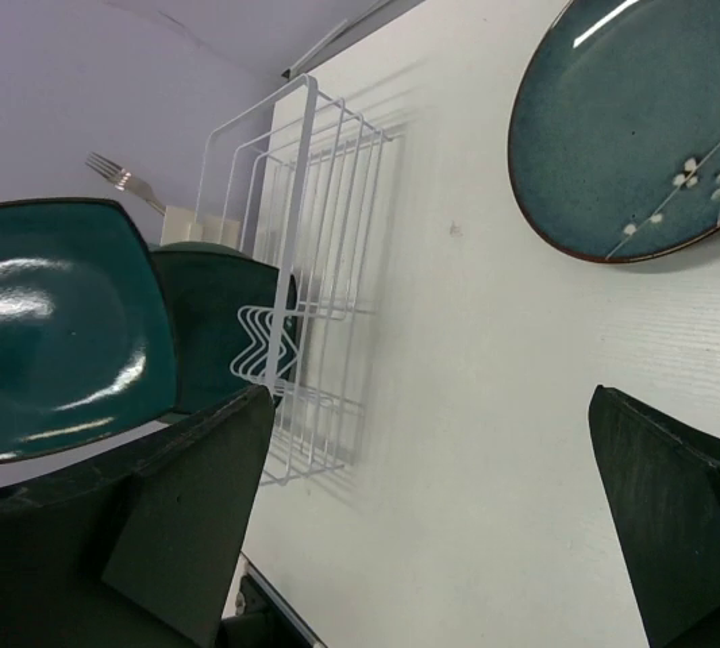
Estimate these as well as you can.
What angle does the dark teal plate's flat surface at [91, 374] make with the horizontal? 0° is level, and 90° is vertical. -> 67 degrees
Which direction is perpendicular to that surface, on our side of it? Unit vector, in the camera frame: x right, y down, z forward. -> (0.16, 0.01, -0.99)
